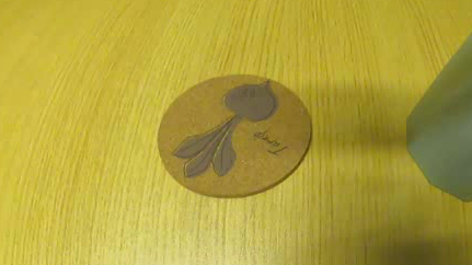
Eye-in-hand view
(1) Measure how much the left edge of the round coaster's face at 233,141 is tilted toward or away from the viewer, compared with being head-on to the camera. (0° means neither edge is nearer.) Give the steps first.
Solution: Normal (right, down, forward): [-0.08, -0.52, -0.85]
Result: away from the viewer by 6°
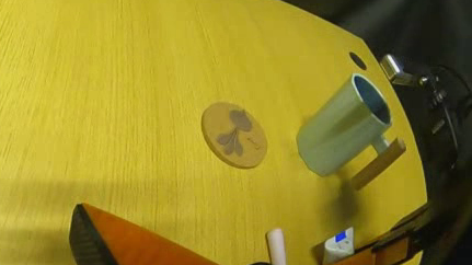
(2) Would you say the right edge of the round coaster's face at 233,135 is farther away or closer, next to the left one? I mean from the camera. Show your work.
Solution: Normal (right, down, forward): [0.59, -0.55, -0.59]
Result: farther away
